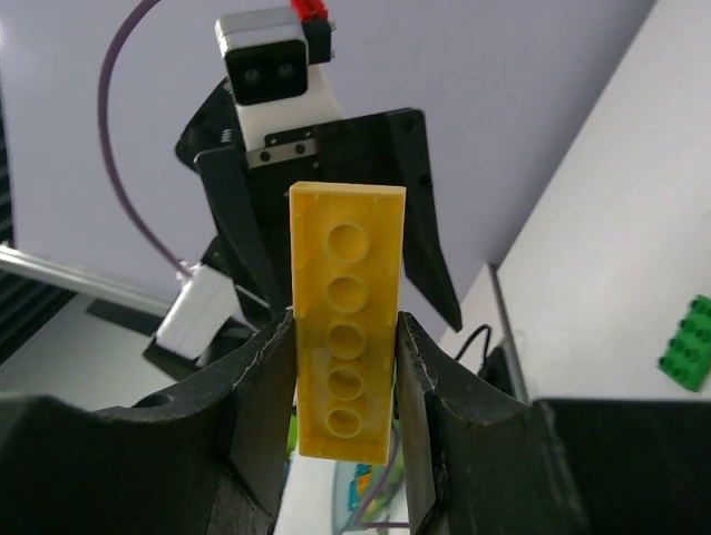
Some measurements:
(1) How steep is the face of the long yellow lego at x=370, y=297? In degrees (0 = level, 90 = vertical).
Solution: 87 degrees
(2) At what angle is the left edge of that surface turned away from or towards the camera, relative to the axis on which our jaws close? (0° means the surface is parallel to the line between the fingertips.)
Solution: 4 degrees away
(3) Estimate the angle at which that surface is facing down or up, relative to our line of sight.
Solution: 22 degrees down
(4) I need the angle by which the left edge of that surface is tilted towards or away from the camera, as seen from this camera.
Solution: 4 degrees away
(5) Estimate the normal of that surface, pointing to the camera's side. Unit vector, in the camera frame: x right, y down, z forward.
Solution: [-0.10, 0.32, -0.94]
